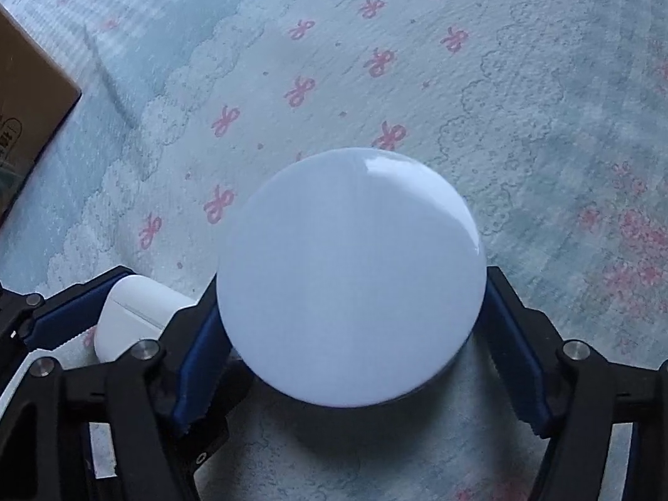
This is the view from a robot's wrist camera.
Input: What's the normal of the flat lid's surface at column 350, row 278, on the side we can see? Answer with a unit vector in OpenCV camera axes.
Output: (-0.25, -0.32, -0.91)
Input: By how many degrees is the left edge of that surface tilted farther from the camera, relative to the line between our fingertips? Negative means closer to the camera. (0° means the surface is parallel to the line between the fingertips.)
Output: 12
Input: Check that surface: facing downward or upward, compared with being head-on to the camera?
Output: up
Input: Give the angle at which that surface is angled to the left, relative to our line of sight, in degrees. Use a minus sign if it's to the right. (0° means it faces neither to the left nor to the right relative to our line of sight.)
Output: 13
